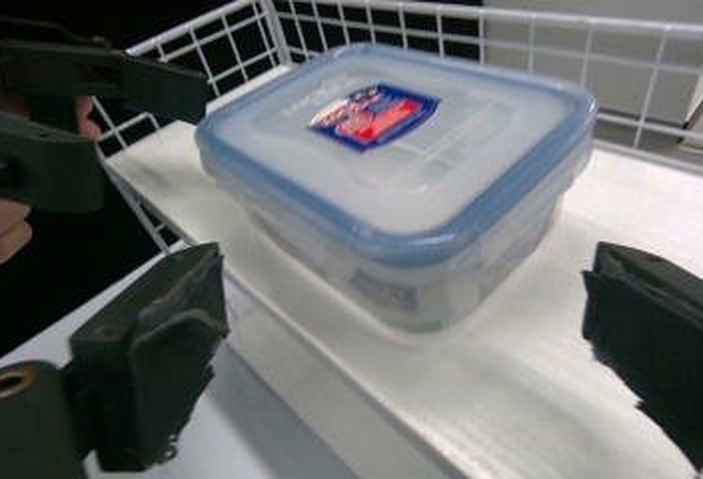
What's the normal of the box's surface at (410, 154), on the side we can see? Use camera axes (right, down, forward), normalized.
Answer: (-0.20, -0.71, -0.68)
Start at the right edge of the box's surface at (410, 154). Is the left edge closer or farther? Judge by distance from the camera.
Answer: Farther.
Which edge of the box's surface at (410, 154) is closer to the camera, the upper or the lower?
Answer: The lower edge.
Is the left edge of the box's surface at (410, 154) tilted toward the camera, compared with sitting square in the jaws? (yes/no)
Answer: No.
